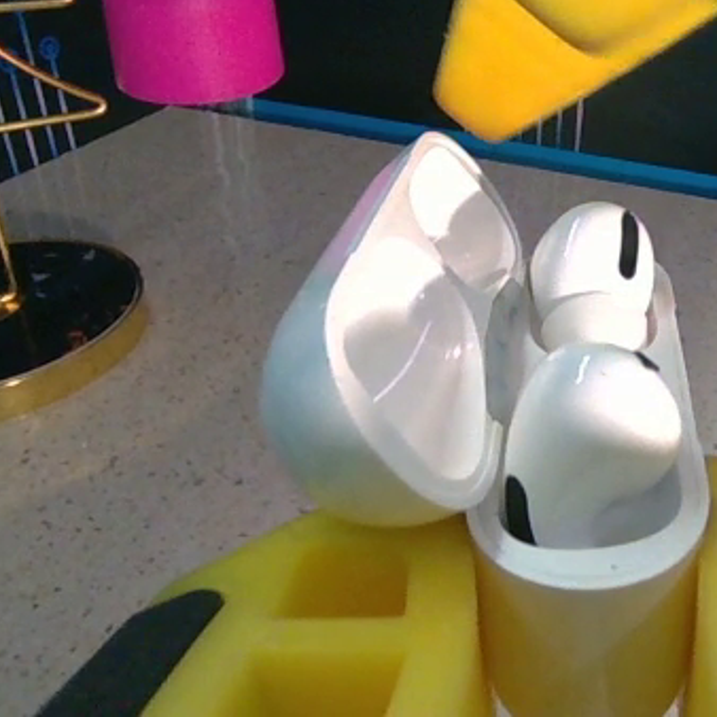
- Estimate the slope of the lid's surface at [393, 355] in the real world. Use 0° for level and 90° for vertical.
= 50 deg
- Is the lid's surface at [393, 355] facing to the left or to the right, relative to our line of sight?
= to the right
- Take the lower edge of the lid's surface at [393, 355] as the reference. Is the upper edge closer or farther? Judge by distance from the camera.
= farther
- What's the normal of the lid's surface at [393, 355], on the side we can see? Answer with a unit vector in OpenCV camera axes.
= [0.71, -0.46, -0.53]
